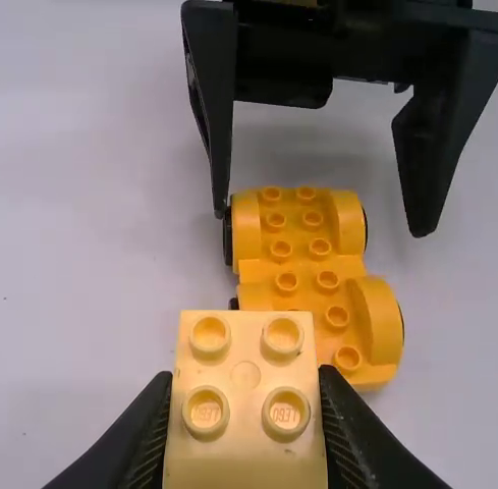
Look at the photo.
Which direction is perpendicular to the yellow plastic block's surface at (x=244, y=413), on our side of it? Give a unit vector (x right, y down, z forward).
(-0.01, -0.57, -0.82)

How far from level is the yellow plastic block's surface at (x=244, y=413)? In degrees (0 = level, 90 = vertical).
5 degrees

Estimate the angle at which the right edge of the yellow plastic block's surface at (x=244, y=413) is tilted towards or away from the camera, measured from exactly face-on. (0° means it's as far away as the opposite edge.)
towards the camera by 1 degree

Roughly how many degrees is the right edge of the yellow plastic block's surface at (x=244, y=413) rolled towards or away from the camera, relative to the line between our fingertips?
towards the camera by 1 degree

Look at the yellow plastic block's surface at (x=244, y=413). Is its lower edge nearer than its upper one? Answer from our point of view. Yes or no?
yes

